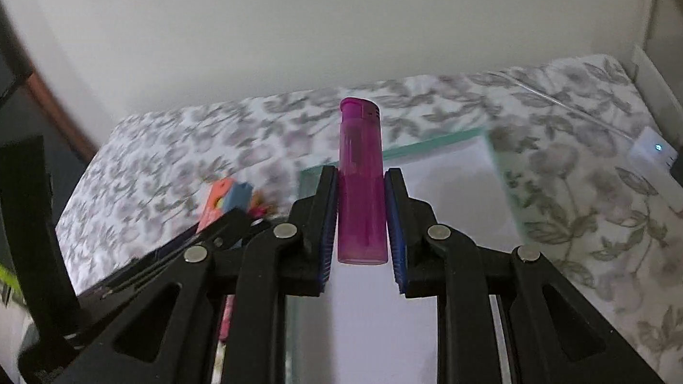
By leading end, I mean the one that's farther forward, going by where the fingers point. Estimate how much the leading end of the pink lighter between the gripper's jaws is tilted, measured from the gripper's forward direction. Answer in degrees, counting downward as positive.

-32

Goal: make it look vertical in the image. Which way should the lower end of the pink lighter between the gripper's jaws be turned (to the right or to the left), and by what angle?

0°

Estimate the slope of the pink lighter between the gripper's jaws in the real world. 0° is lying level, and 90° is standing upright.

5°

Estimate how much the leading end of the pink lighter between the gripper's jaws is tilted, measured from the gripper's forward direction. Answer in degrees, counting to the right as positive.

0

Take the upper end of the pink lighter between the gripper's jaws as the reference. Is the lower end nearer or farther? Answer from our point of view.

nearer

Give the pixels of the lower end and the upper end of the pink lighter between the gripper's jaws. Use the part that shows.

361,265 and 361,97

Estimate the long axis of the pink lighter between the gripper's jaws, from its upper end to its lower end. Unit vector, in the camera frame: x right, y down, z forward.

[-0.04, 0.91, -0.42]

